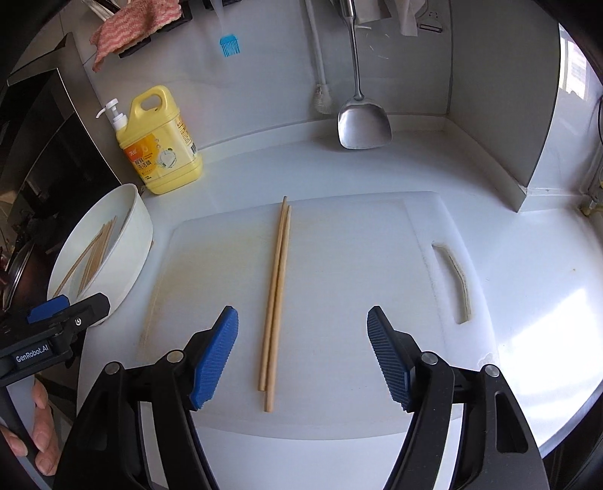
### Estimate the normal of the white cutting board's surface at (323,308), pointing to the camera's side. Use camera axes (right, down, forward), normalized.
(-0.17, -0.61, -0.77)

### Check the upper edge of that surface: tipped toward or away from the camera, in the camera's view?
away

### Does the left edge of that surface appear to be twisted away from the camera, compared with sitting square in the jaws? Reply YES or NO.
YES

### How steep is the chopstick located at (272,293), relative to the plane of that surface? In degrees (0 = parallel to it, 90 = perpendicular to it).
1°

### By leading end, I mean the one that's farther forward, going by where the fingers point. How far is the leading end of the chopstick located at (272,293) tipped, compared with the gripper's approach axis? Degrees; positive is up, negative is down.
41

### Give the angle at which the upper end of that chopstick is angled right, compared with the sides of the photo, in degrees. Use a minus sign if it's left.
7

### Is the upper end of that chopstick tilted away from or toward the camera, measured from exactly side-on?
away

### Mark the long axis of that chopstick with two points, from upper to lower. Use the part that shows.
(286,196) and (261,391)

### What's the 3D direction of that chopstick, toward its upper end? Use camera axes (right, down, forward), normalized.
(0.06, -0.80, 0.60)

